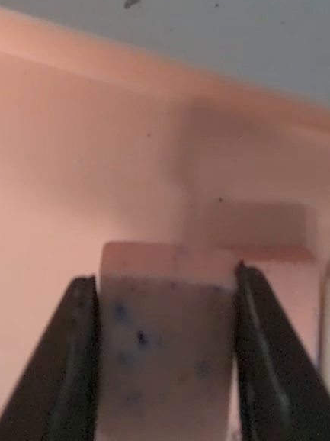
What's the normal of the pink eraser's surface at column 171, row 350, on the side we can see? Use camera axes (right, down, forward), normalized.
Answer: x=0.06, y=0.29, z=-0.96
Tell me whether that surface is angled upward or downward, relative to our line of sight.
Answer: Downward
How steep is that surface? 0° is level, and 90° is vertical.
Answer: 4°
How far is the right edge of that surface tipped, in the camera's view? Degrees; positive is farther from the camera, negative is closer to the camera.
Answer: 4
